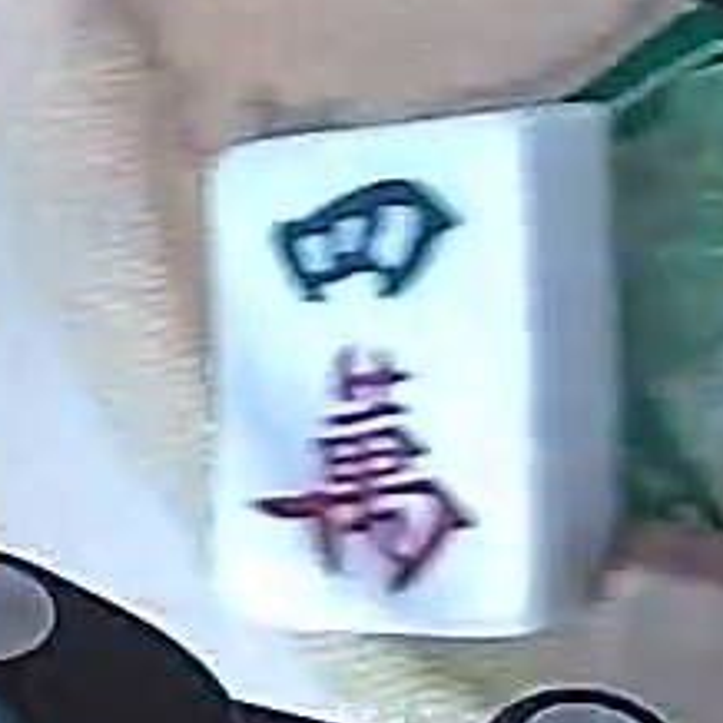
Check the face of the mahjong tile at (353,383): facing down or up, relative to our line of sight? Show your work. Normal (right, down, forward): x=-0.51, y=0.11, z=-0.85
Result: Down.
